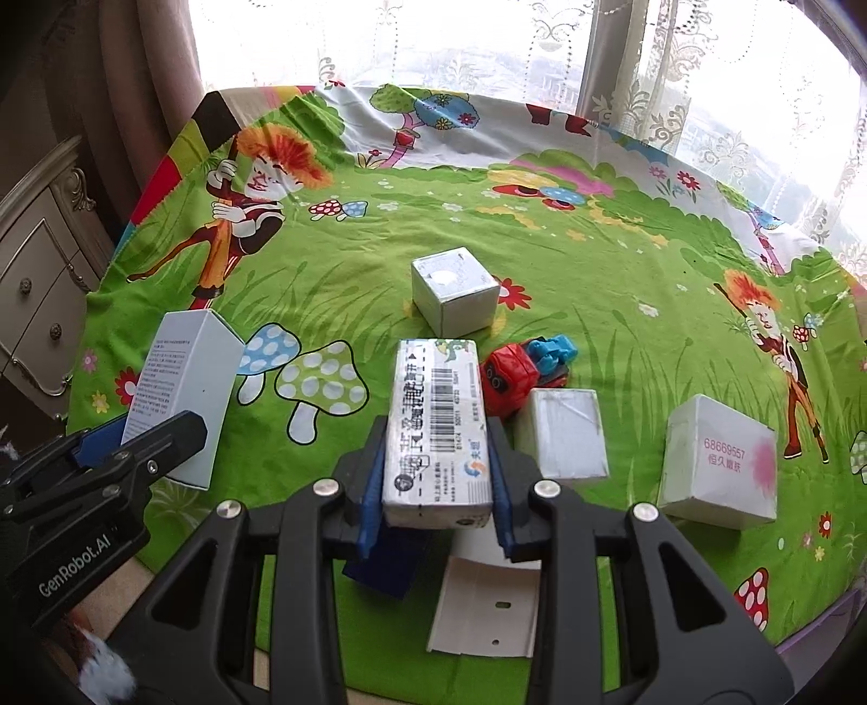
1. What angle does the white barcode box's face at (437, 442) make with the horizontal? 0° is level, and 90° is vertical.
11 degrees.
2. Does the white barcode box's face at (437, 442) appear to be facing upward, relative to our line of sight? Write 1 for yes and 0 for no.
1
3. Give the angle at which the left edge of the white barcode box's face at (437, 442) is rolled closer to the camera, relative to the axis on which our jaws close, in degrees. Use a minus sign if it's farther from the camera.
0
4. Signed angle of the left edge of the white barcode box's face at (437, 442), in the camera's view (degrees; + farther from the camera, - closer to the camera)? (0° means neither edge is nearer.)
0
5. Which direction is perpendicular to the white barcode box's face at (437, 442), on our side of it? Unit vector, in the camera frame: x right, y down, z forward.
[-0.01, -0.73, -0.69]
